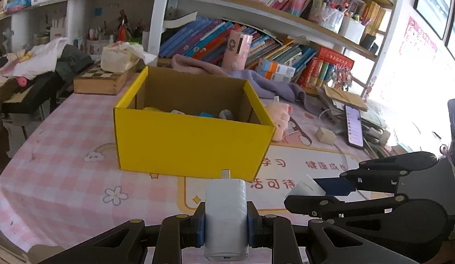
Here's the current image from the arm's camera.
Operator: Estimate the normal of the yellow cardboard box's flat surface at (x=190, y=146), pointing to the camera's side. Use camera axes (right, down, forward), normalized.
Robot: [0.12, 0.56, -0.82]
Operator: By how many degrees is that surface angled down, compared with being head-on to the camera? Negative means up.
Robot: 38
